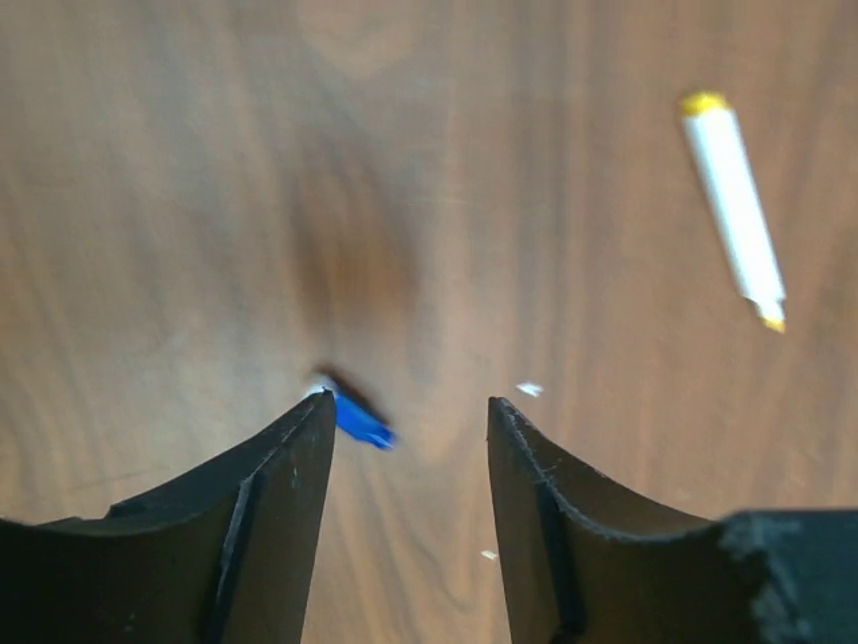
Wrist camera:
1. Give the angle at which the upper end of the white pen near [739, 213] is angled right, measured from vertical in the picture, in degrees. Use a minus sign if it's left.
-18
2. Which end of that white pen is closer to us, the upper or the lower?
Upper
